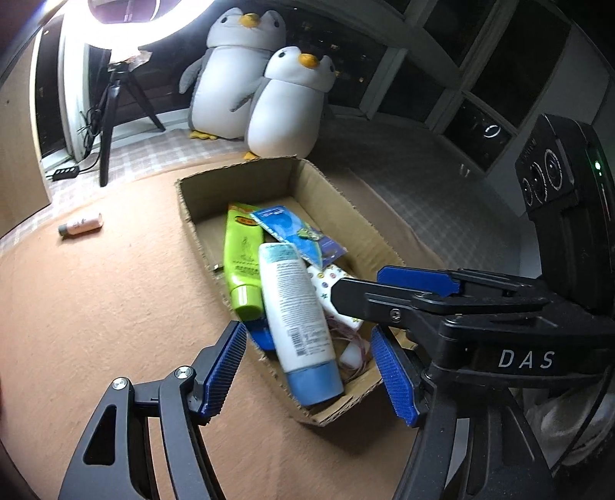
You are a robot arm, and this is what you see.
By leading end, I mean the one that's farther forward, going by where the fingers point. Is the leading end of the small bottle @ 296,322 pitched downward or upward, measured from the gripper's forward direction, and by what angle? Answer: 48 deg upward
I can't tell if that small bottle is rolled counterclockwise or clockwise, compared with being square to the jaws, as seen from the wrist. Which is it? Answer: Counterclockwise
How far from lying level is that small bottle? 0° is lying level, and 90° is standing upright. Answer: 4 deg
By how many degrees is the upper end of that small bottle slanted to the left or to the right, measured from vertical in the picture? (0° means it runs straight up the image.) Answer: 16 deg to the left
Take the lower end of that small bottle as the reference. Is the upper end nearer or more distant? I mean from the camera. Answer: More distant
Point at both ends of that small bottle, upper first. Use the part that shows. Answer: 274,240 and 320,402
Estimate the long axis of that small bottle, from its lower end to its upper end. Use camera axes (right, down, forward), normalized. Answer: (-0.28, -0.84, 0.47)
